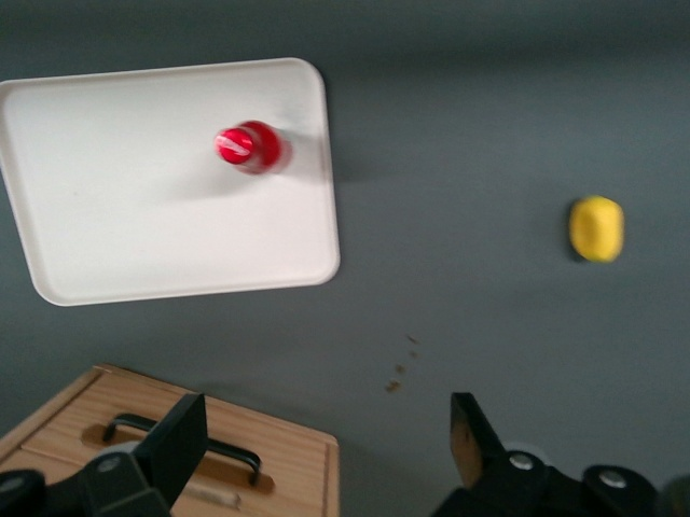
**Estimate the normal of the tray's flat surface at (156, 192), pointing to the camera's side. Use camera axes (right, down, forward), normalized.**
(0.03, 0.23, -0.97)

